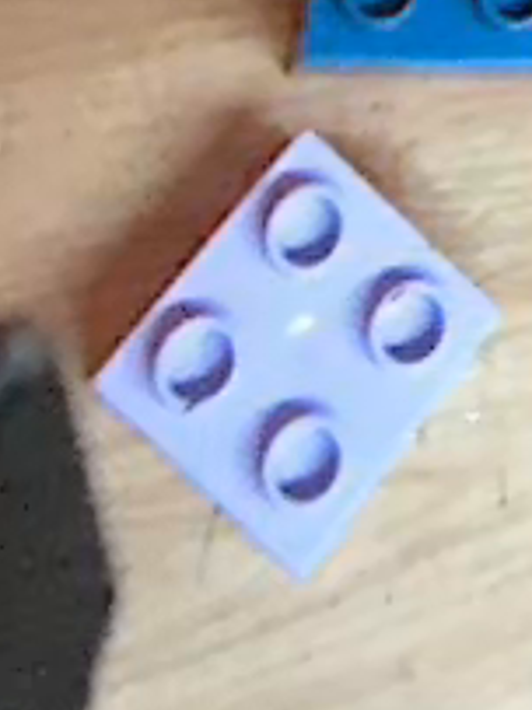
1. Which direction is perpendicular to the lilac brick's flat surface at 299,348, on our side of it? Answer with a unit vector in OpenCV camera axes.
(0.07, 0.00, -1.00)
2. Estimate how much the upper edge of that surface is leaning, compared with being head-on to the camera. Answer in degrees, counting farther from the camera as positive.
0
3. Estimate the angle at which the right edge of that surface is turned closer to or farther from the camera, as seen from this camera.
4 deg farther from the camera.
